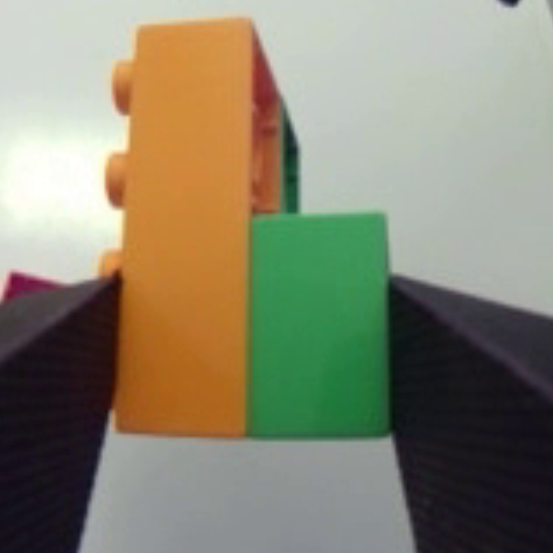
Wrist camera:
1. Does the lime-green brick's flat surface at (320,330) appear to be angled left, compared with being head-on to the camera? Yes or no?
Yes.
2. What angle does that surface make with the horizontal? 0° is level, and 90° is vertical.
29 deg.
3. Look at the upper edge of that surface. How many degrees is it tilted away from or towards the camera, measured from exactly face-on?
Away from the camera by 4 deg.
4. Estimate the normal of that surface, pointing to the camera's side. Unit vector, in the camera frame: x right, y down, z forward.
[-0.20, -0.14, -0.97]
